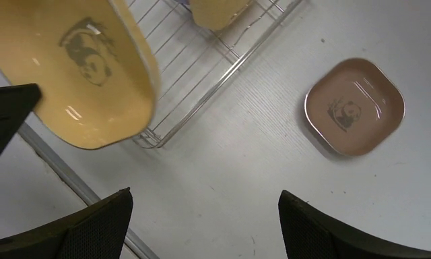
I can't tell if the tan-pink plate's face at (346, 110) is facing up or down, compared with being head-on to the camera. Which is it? up
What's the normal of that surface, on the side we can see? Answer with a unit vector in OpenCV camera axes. [-0.03, -0.13, -0.99]
